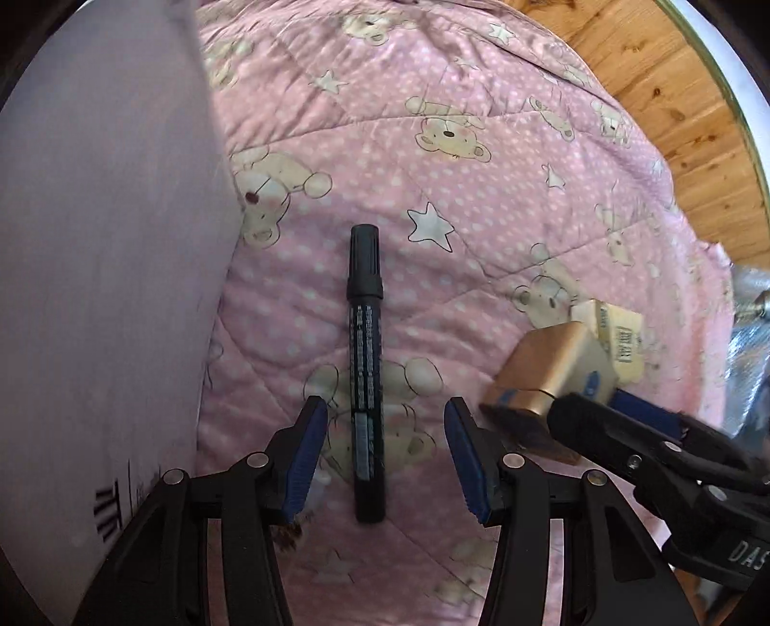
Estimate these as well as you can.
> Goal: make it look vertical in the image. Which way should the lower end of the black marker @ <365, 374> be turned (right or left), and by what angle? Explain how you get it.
Ends: lower <370, 522>; upper <364, 224>
Result: Turn it left by 1°
